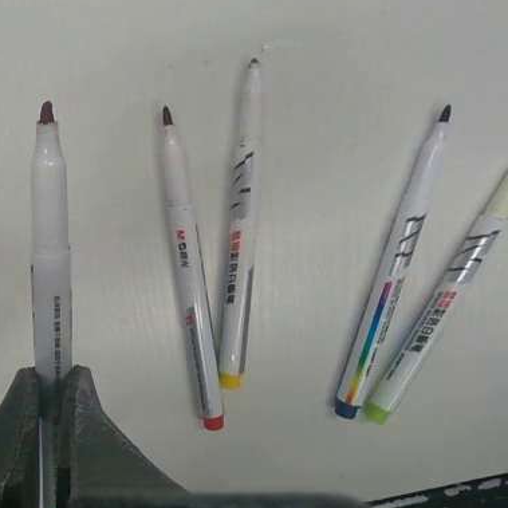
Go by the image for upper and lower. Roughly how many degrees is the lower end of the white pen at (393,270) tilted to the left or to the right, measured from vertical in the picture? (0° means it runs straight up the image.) 19 degrees to the left
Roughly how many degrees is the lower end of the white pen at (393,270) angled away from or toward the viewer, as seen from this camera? 4 degrees away from the viewer
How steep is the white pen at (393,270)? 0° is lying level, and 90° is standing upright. 2 degrees
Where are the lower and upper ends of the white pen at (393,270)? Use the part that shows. (343,417) and (448,106)
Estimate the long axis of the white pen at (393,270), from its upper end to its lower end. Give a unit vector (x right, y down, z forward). [-0.25, 0.96, 0.09]
